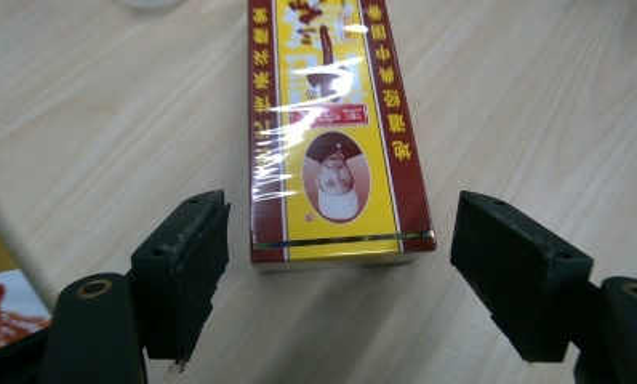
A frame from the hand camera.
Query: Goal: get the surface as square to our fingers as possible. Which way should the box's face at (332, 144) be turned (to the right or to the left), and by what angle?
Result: turn it left by 2°
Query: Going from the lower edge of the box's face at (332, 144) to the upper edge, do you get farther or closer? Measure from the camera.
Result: farther
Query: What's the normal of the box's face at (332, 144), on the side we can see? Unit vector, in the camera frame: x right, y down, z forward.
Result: [0.04, -0.34, -0.94]
